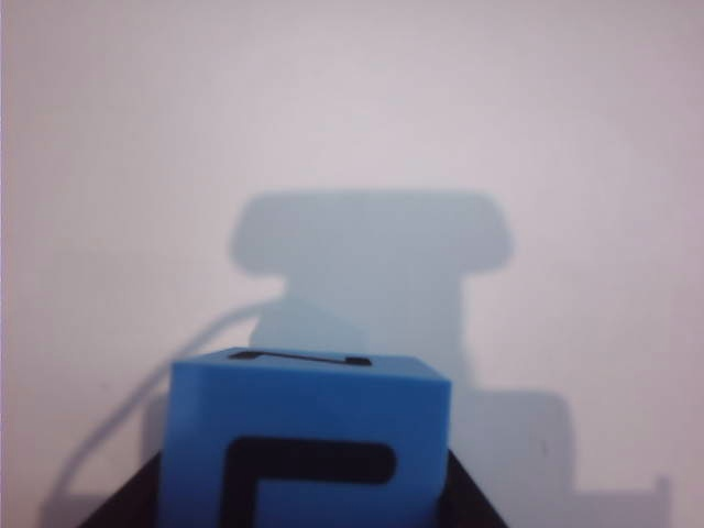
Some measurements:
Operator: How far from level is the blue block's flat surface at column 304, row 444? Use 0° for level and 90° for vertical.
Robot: 3°
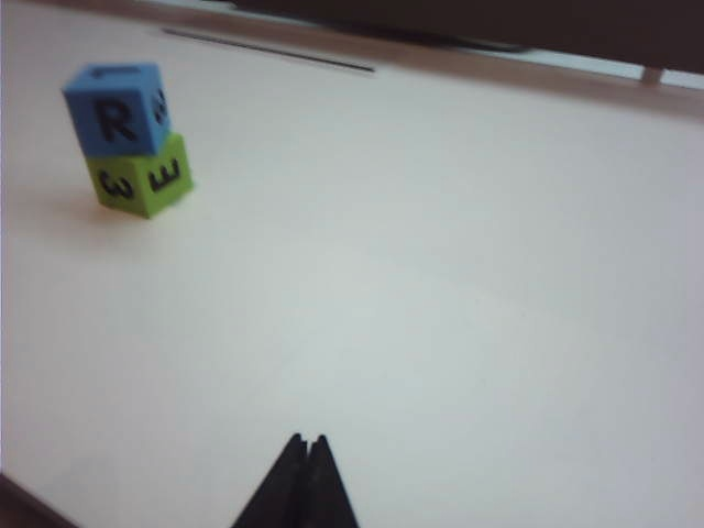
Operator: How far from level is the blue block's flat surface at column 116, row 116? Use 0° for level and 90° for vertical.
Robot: 89°
